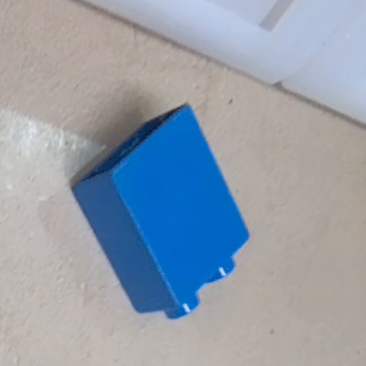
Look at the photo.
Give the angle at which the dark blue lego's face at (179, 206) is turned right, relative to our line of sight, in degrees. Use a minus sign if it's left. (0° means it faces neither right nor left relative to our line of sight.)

44

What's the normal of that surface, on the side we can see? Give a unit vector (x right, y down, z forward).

(0.68, -0.19, -0.71)

